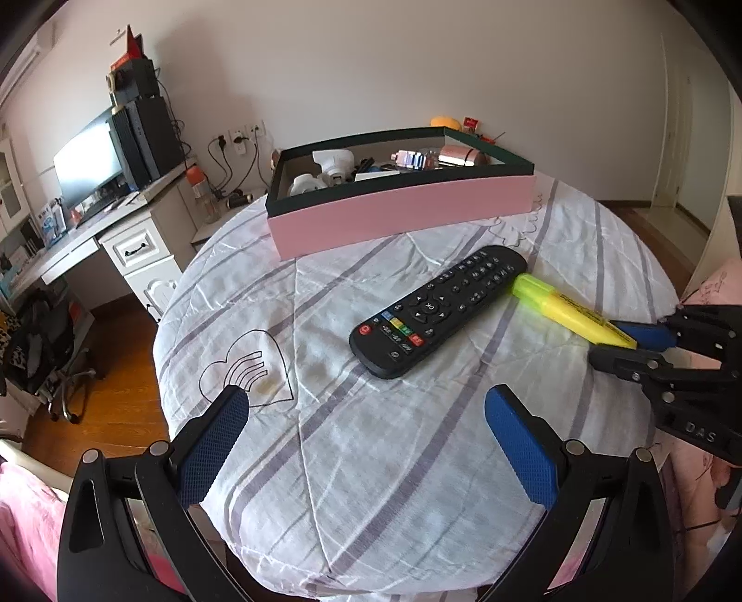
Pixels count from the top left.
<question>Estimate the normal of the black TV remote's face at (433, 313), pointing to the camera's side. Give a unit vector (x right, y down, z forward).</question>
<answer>x=-0.13, y=-0.70, z=-0.70</answer>
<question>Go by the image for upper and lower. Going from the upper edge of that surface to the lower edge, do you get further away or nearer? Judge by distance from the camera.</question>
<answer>Nearer</answer>
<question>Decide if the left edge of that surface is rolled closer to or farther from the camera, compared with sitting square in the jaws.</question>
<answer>Farther from the camera</answer>
